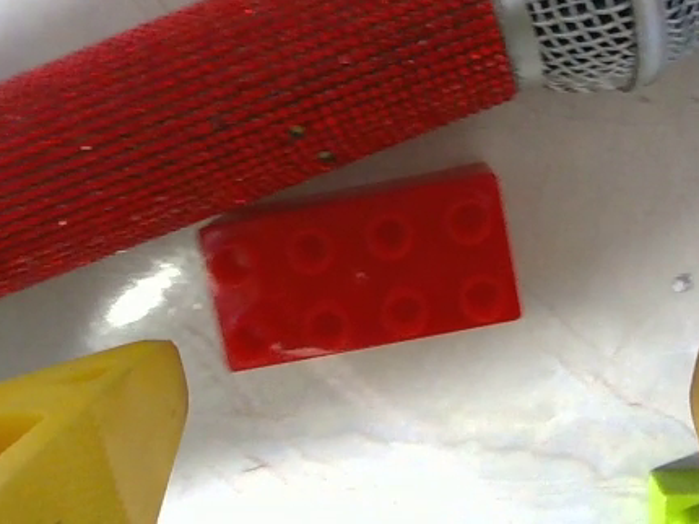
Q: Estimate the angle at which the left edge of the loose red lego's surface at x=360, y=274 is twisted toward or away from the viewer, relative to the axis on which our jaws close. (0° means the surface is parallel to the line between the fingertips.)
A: 2 degrees toward
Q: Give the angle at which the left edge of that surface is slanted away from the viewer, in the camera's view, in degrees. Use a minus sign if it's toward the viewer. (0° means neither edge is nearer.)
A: 5
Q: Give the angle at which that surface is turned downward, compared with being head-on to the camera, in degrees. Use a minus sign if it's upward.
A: 12
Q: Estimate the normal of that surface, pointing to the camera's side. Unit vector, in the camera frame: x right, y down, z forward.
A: [-0.09, 0.19, -0.98]
